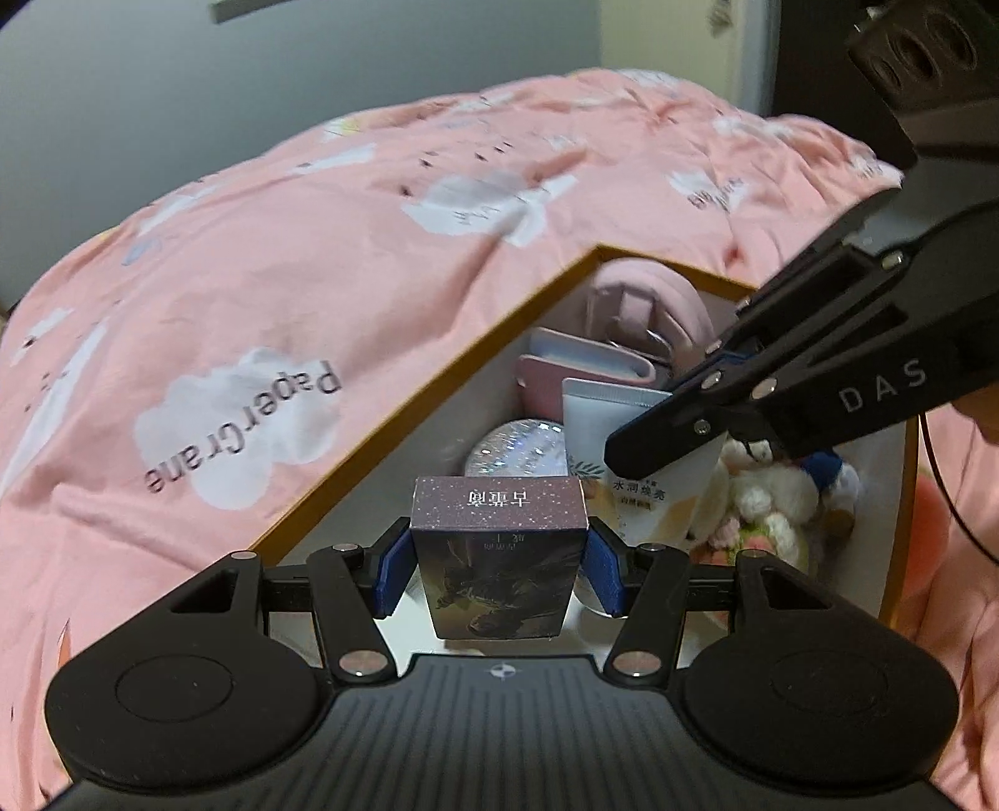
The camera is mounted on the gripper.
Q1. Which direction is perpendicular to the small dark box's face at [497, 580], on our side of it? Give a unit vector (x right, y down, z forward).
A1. x=0.00, y=0.51, z=-0.86

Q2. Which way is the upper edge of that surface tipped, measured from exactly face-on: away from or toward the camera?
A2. toward the camera

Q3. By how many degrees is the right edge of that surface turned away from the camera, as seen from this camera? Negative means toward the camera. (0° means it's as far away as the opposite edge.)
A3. 0

